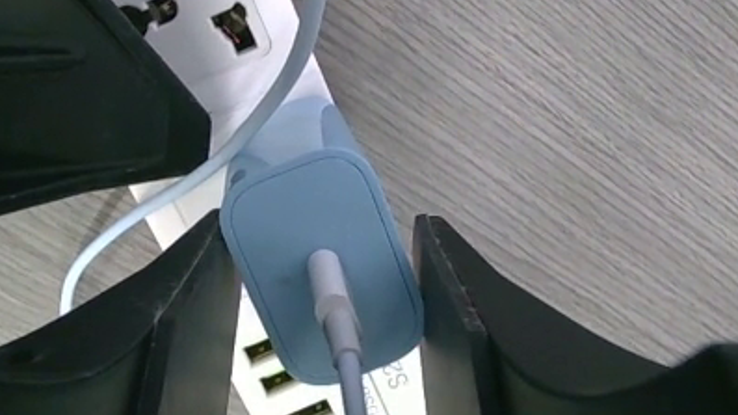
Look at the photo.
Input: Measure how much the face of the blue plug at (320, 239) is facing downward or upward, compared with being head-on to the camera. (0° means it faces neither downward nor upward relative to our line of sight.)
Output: Downward by 18°.
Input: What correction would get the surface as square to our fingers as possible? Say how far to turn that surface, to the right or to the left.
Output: Turn it to the left by 7°.
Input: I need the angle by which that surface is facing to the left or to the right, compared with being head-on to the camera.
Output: To the right by 4°.
